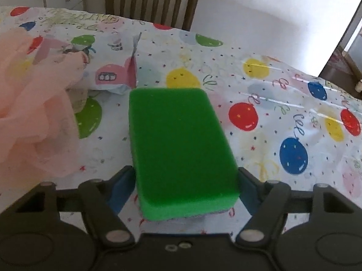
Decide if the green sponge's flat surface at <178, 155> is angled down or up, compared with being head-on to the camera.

up

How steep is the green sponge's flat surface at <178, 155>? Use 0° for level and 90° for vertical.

5 deg

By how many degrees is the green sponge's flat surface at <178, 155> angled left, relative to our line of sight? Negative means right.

-5

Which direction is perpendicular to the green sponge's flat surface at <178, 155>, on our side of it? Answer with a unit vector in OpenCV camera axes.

(0.08, -0.61, -0.79)

